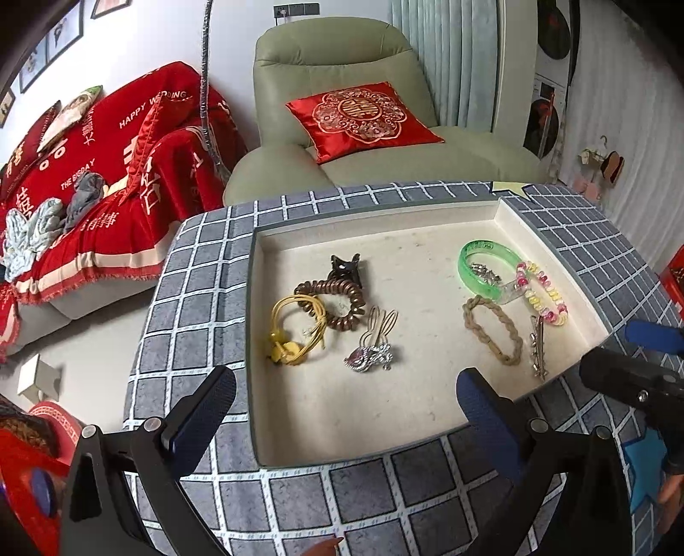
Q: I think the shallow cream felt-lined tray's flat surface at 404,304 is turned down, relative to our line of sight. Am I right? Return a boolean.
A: false
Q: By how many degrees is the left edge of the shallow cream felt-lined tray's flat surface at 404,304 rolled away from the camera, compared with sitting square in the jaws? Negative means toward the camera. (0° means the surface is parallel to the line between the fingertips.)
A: 4
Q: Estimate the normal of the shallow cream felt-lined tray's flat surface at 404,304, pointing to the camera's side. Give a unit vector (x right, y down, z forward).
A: x=-0.06, y=-0.68, z=-0.73
